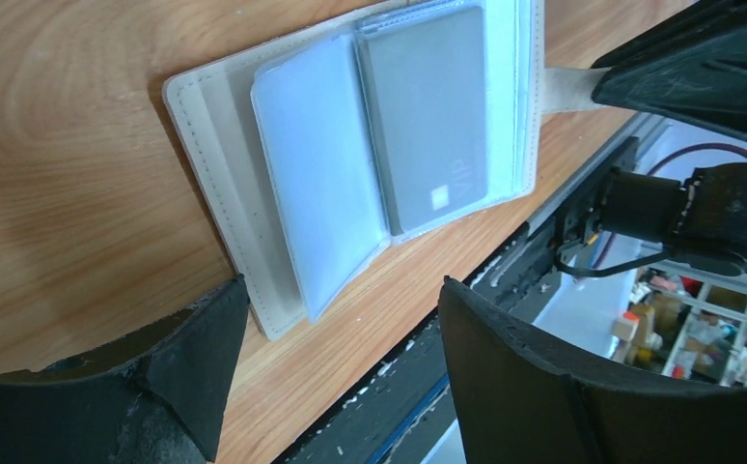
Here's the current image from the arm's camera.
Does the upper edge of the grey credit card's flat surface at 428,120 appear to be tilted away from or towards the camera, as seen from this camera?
Towards

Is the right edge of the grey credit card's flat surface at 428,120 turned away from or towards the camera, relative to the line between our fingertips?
Away

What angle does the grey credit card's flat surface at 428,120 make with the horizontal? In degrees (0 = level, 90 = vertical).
19°

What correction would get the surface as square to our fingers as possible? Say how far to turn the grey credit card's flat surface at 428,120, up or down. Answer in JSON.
{"turn": "down", "degrees": 24}

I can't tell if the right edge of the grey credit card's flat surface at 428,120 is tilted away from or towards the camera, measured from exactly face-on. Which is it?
Away

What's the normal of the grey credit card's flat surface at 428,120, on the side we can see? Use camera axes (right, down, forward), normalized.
[0.47, 0.41, -0.78]

